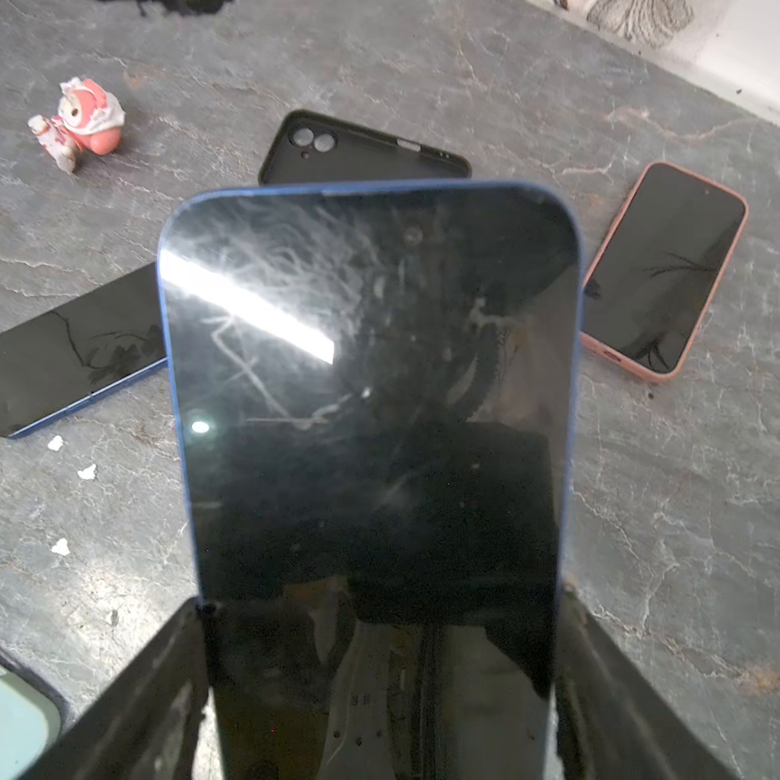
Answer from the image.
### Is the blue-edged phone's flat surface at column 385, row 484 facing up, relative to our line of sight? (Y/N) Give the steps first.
Normal (right, down, forward): [0.01, 0.22, -0.97]
Result: N

